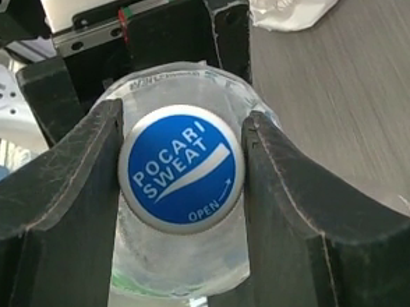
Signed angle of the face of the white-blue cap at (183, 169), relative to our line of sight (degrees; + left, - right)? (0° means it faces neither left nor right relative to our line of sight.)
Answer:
-1
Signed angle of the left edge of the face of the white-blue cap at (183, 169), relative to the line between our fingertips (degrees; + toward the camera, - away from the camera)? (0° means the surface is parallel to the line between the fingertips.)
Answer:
1
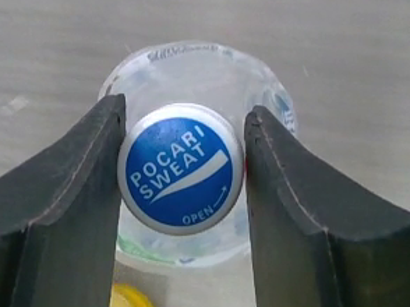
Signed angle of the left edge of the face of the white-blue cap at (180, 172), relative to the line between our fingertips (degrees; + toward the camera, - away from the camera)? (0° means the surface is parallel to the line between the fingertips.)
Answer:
-2
